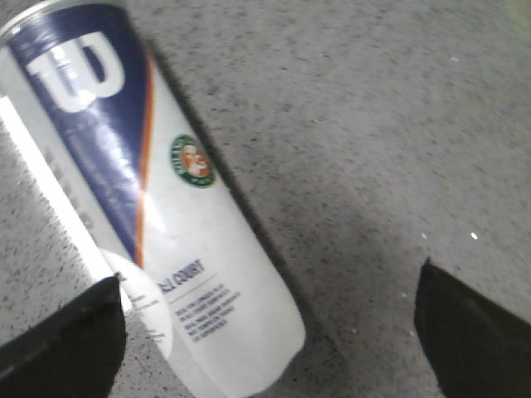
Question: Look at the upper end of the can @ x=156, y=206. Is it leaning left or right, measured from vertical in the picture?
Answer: left

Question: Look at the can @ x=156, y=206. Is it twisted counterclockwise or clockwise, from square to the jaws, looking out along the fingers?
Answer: counterclockwise

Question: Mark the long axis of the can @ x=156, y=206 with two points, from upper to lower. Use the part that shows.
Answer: x=34, y=5 and x=265, y=388

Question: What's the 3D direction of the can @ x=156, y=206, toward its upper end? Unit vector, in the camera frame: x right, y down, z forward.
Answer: (-0.49, -0.86, -0.13)

